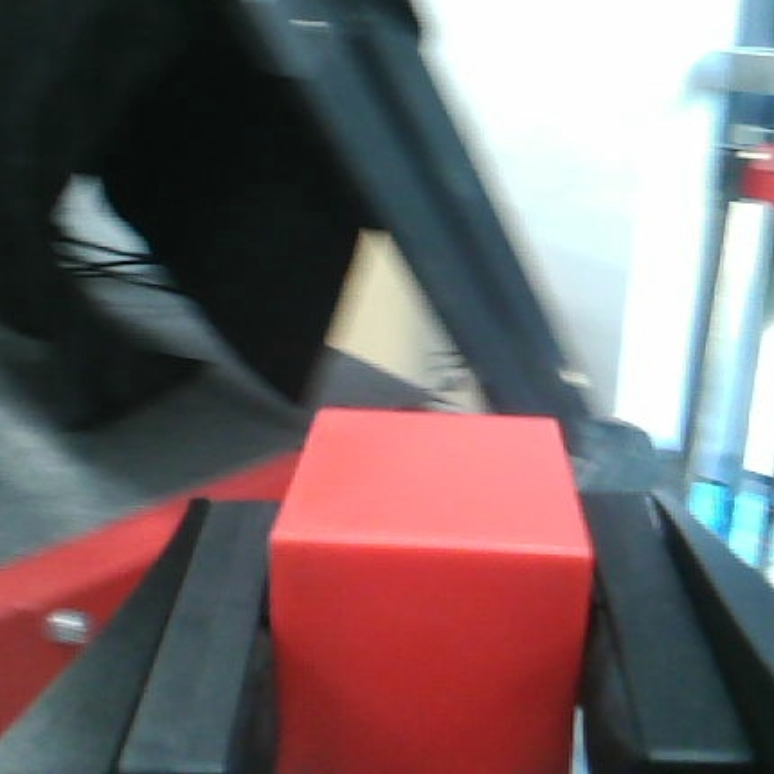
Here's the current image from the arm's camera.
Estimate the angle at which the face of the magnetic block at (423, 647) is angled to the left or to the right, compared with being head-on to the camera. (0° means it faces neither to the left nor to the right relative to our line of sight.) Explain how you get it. Normal (right, down, forward): [-0.05, 0.33, -0.94]
Result: 1 degree left
